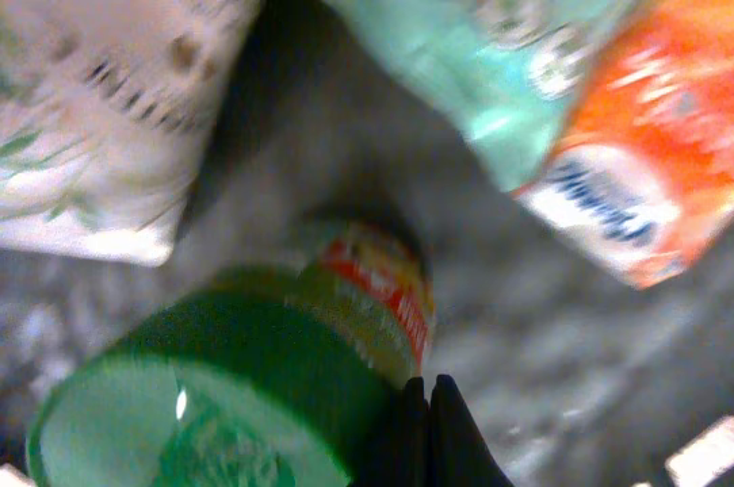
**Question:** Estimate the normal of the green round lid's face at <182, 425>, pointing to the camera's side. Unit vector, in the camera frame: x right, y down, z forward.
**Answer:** x=-0.25, y=0.22, z=-0.94

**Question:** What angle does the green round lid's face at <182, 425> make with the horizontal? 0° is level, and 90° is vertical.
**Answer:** 7 degrees

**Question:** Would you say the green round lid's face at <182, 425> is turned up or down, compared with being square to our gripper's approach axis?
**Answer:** up

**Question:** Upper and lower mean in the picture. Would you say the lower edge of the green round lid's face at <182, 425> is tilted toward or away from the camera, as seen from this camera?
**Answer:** away from the camera

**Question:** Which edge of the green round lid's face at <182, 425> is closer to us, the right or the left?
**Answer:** the right edge

